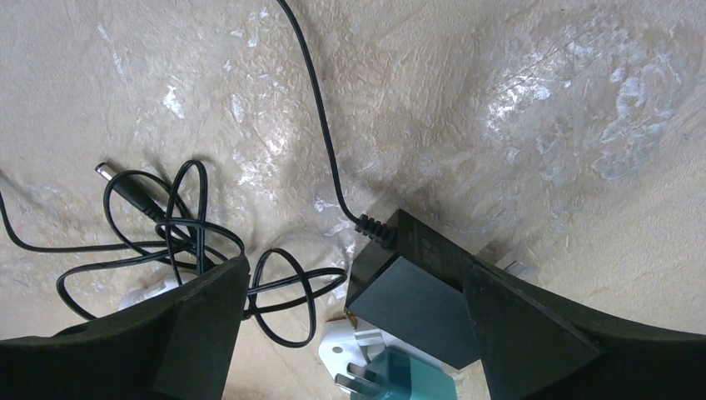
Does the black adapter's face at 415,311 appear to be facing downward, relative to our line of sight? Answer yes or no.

yes

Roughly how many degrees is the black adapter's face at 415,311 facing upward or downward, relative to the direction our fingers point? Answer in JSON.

{"direction": "up", "degrees": 14}

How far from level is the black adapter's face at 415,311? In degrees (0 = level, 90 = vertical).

3°

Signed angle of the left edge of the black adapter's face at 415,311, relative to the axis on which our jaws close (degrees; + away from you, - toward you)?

7

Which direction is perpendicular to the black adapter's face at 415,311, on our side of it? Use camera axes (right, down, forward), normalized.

(-0.14, 0.53, -0.84)

